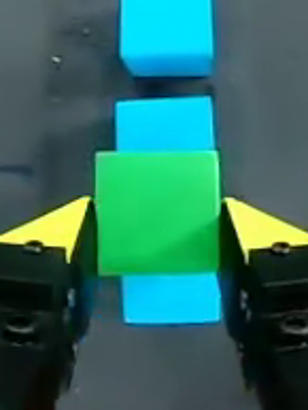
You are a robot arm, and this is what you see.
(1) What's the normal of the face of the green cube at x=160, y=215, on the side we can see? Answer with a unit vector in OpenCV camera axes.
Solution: x=-0.07, y=-0.03, z=-1.00
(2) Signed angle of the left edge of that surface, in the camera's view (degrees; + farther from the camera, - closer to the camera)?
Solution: 3
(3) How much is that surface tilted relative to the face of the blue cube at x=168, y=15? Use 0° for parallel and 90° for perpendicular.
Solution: 5 degrees.
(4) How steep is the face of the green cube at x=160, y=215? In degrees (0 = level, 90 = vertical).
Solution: 5 degrees.
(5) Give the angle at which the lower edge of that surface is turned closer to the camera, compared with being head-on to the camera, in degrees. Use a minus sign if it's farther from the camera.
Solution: 1
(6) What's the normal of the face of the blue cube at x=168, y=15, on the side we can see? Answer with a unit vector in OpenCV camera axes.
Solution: x=-0.07, y=0.06, z=-1.00
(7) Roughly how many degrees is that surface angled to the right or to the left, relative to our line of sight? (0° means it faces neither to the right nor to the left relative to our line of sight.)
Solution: 2 degrees to the left.
